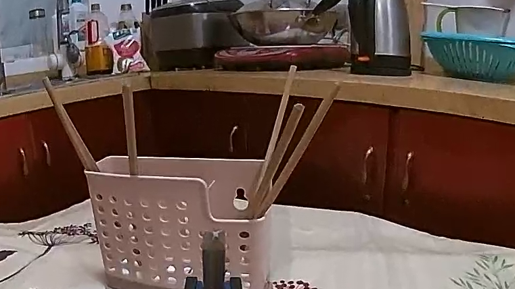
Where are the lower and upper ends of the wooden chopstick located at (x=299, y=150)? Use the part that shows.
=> (x=258, y=218) and (x=339, y=82)
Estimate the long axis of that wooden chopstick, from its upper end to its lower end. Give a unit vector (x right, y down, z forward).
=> x=-0.48, y=0.85, z=0.23
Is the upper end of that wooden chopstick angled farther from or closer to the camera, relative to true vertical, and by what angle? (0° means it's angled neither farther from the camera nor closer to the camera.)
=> 2 degrees farther from the camera
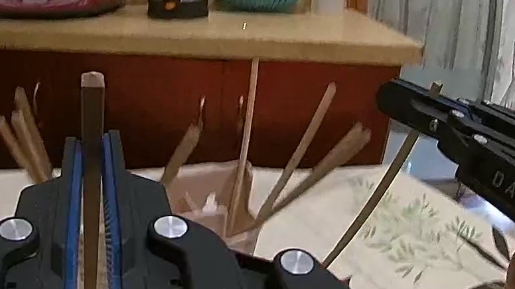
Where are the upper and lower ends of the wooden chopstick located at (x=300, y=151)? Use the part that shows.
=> (x=334, y=83) and (x=260, y=216)
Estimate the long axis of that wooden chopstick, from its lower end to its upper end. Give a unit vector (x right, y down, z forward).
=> x=0.50, y=-0.87, z=0.00
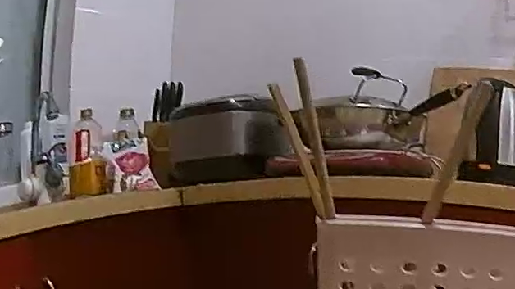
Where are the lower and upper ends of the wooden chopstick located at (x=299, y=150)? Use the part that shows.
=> (x=325, y=219) and (x=272, y=82)
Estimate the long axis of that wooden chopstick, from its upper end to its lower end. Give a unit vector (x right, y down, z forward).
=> x=0.36, y=0.93, z=-0.08
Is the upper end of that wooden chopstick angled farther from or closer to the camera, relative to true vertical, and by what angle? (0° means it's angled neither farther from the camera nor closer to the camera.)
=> 2 degrees closer to the camera
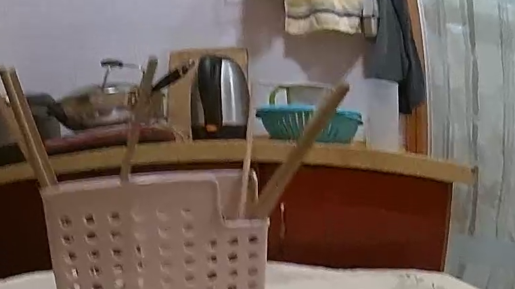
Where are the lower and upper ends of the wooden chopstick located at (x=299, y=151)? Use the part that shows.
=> (x=254, y=221) and (x=345, y=82)
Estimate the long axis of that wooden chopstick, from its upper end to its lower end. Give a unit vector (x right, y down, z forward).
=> x=-0.46, y=0.82, z=0.35
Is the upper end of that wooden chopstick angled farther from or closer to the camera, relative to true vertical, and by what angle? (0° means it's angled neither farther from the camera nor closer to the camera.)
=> 22 degrees closer to the camera
